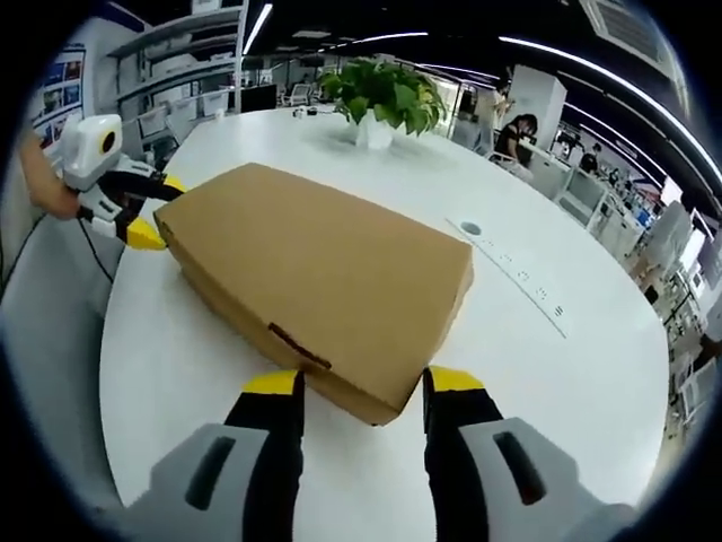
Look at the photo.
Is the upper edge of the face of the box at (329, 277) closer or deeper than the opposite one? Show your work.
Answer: Normal (right, down, forward): (0.10, -0.70, -0.71)
Result: Deeper
